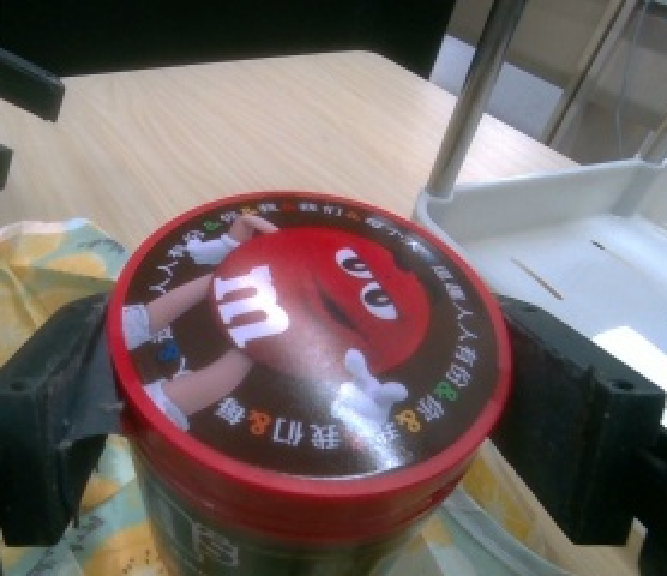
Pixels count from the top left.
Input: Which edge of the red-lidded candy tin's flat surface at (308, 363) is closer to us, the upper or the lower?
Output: lower
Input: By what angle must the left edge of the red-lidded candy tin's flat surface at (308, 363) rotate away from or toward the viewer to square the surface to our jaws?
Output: turn it away from the viewer by 3°
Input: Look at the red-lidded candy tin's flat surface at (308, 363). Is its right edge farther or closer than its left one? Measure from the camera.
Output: farther
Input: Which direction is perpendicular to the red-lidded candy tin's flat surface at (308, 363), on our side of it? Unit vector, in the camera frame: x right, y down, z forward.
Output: [0.18, -0.68, -0.71]
